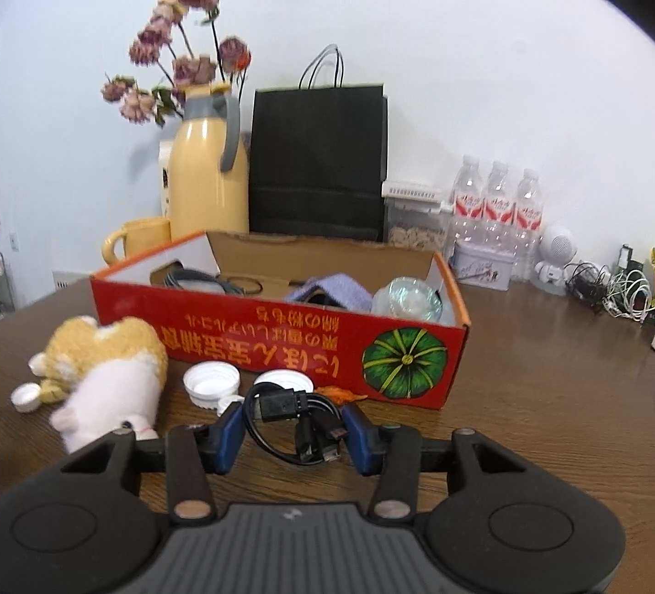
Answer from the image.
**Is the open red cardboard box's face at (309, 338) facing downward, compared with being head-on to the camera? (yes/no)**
yes

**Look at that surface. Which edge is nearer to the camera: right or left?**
the right edge

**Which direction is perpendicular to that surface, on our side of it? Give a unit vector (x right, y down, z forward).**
x=-0.20, y=0.38, z=-0.90

